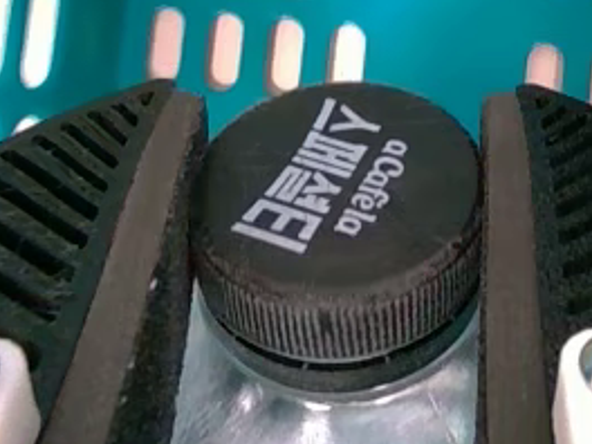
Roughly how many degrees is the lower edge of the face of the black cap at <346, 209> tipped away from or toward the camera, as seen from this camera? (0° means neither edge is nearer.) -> 40° toward the camera
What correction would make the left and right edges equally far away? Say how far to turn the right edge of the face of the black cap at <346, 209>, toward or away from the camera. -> turn it 7° away from the camera
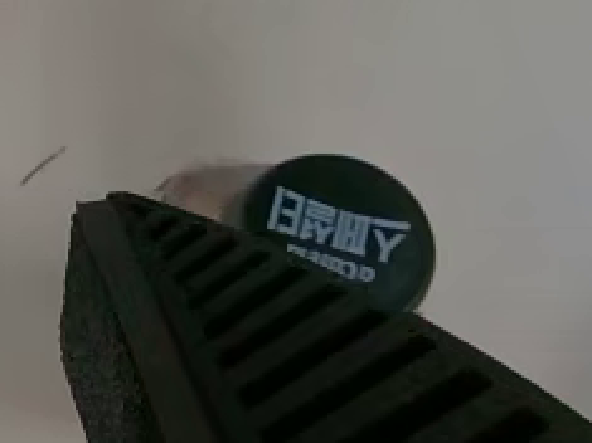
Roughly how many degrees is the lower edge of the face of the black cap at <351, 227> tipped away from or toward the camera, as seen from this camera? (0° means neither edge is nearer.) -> 16° toward the camera
